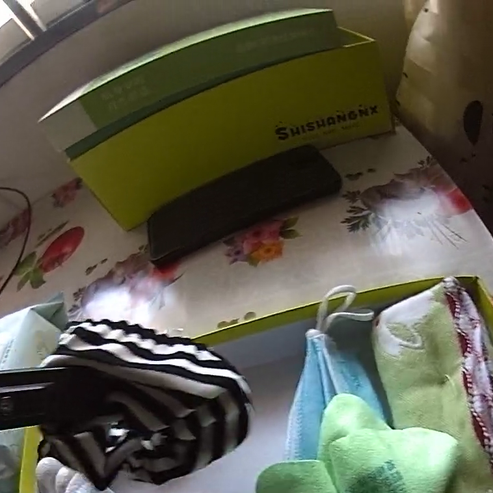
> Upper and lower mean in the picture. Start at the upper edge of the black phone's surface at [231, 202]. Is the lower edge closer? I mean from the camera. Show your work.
Normal (right, down, forward): [-0.36, -0.68, -0.64]
Result: yes
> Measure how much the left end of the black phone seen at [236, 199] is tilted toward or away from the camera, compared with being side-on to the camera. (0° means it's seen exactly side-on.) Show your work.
Ends: left [143, 246]; right [333, 161]
Axis, right to left (right, down, forward): [-0.90, 0.42, 0.06]
Result: away by 2°
